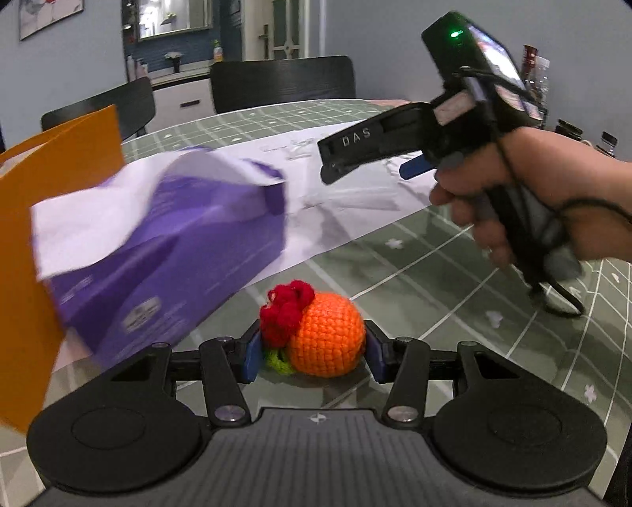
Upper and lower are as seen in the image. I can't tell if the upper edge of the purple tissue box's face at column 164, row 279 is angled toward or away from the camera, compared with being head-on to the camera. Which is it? toward
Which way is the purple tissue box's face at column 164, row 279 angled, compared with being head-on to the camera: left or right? right
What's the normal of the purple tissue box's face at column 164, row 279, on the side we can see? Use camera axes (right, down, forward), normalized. [0.81, 0.35, -0.47]
